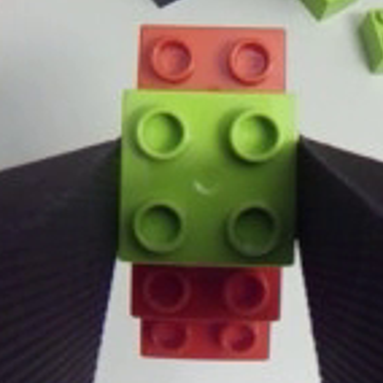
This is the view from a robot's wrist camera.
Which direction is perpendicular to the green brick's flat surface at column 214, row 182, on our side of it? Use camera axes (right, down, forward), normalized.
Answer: [-0.04, 0.12, -0.99]
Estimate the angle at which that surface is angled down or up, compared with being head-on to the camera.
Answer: 6° down
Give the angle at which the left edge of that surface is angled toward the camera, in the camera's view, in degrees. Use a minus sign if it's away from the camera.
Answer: 0
